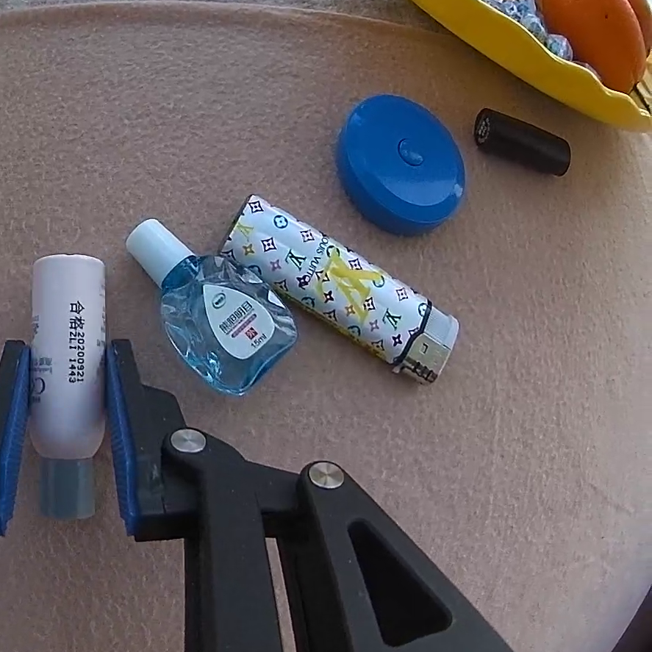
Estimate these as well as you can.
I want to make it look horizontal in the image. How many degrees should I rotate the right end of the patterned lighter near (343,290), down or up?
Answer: Turn it 33 deg up.
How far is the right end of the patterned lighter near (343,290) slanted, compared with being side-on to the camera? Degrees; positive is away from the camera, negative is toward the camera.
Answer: 12
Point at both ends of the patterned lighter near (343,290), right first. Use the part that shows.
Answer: (448,361) and (233,222)
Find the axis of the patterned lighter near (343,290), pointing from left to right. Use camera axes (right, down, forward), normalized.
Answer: x=0.83, y=0.52, z=0.20
